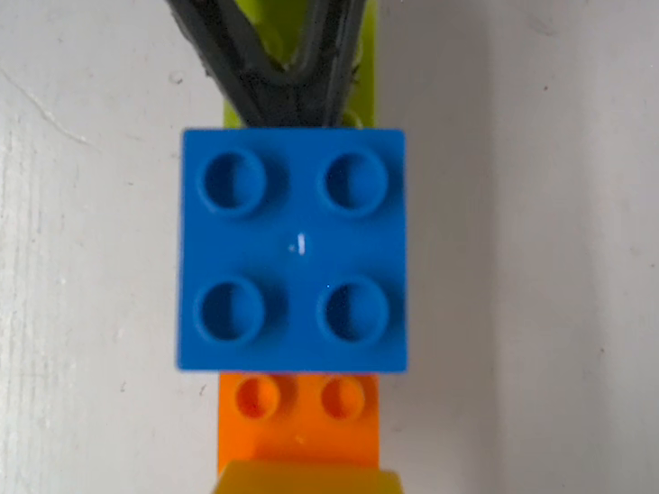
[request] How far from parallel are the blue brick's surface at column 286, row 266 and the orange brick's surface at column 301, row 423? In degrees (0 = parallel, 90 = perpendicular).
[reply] 4°.
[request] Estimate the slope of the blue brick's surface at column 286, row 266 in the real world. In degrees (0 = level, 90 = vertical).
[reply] 2°.
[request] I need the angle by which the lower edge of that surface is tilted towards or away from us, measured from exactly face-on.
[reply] Towards us by 1°.
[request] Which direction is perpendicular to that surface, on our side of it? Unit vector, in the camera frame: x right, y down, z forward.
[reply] x=0.07, y=-0.05, z=-1.00
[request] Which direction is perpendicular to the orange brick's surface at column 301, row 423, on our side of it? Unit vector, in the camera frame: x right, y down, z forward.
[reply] x=0.01, y=-0.01, z=-1.00
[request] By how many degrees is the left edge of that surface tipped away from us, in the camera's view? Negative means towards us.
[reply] 2
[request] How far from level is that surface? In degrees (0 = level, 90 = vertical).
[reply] 5°.
